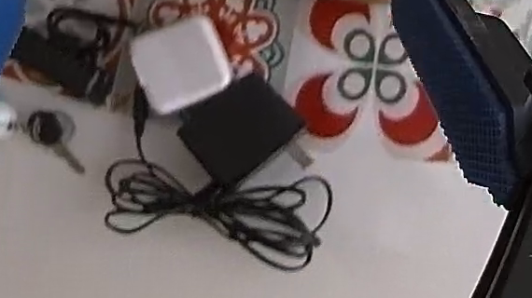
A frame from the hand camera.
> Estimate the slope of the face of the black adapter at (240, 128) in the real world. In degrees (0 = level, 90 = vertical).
9°
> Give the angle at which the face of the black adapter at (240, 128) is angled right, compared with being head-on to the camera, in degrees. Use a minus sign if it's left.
-6
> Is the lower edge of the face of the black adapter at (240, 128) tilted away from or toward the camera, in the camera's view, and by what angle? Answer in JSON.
{"direction": "toward", "degrees": 10}
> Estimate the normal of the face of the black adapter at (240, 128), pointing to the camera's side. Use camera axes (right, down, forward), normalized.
(-0.06, -0.15, -0.99)
